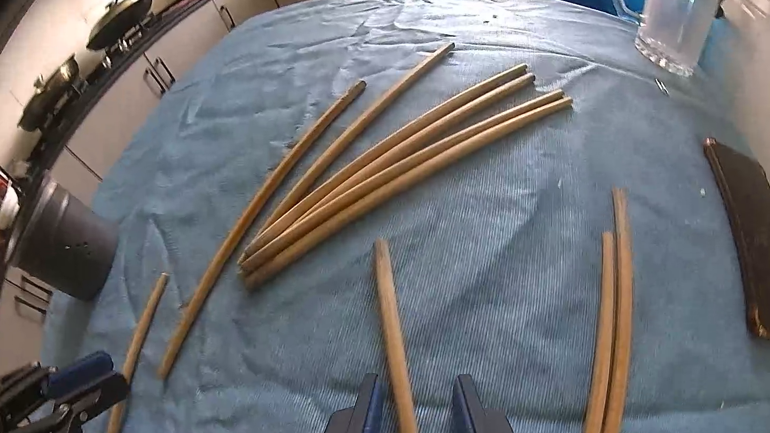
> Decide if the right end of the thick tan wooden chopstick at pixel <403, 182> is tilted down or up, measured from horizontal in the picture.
Up
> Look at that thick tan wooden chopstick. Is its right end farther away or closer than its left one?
Farther away
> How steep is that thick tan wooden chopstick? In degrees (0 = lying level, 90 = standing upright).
0°
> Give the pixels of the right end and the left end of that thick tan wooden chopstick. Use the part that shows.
<570, 99> and <246, 287>
